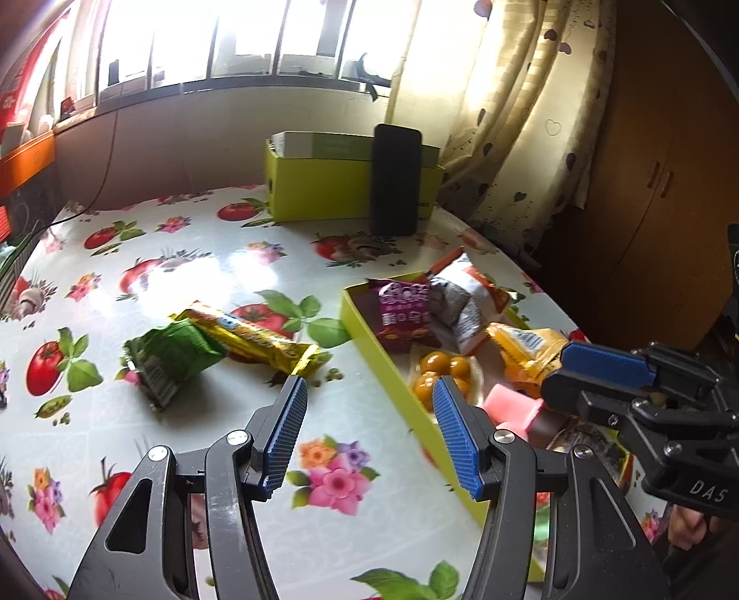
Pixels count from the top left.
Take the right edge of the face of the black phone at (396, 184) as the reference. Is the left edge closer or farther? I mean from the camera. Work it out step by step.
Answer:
Normal (right, down, forward): [0.37, 0.38, -0.85]
Result: Closer
